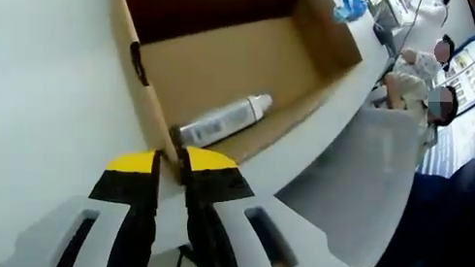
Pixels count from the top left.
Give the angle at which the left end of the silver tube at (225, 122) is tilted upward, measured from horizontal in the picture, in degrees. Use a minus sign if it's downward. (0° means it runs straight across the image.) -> -25
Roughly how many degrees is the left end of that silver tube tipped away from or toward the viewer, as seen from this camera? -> Toward the viewer by 31 degrees.
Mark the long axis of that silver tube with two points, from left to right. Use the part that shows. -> (178, 142) and (271, 98)
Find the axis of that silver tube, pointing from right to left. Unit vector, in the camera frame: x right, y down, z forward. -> x=-0.76, y=0.40, z=-0.51
